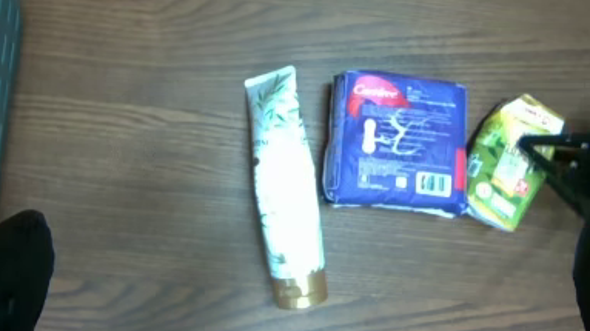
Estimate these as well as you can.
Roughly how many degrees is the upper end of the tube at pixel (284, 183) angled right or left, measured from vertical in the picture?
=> 8 degrees left
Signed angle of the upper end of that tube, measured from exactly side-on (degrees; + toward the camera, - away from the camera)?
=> 4
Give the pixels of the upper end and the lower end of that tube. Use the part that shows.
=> (269, 69) and (302, 308)
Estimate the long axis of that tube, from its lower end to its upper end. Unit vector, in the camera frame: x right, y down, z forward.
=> x=-0.15, y=-0.99, z=-0.03
